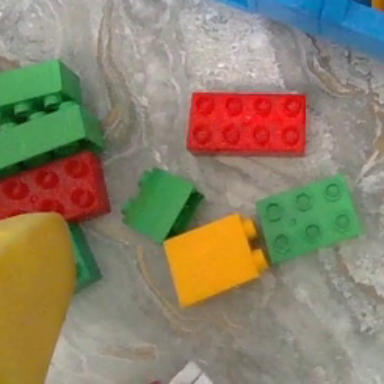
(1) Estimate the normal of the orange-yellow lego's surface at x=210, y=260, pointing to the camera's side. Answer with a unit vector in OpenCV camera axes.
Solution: x=-0.18, y=-0.15, z=-0.97
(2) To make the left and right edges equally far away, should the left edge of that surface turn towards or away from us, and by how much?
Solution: Turn it 9 degrees towards us.
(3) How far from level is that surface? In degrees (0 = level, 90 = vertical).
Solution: 1 degree.
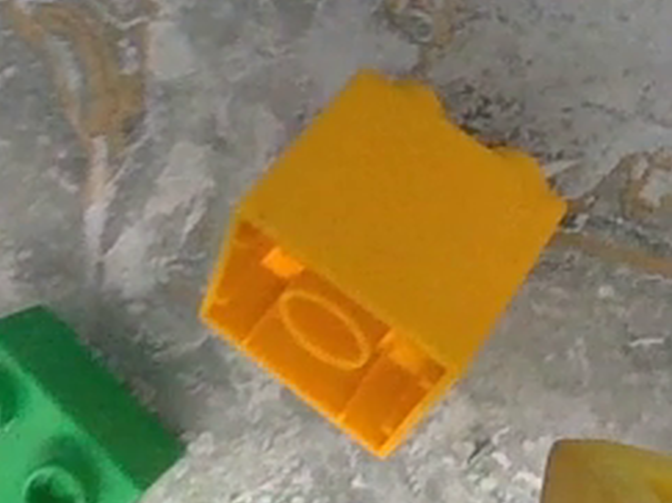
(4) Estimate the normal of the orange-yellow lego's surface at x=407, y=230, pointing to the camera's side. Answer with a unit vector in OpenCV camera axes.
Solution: x=0.26, y=-0.47, z=-0.85
